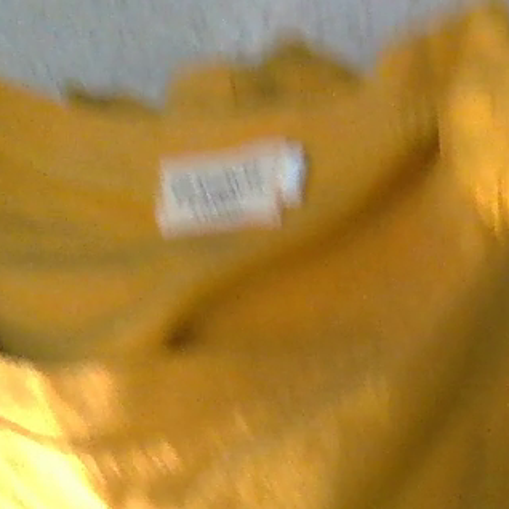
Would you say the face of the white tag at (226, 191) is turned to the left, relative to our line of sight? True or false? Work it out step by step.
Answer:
Normal (right, down, forward): [-0.64, -0.37, -0.68]
Result: True.
